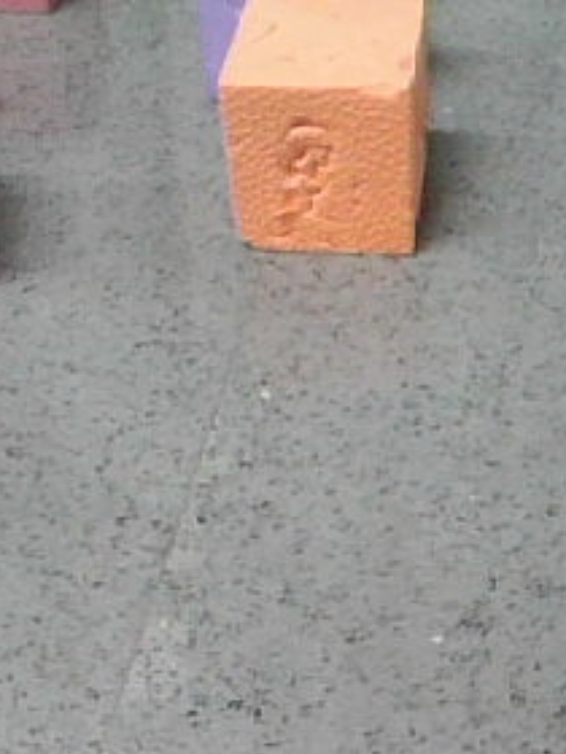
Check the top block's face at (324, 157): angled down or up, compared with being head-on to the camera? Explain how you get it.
Normal (right, down, forward): x=-0.15, y=0.64, z=-0.75
Result: Down
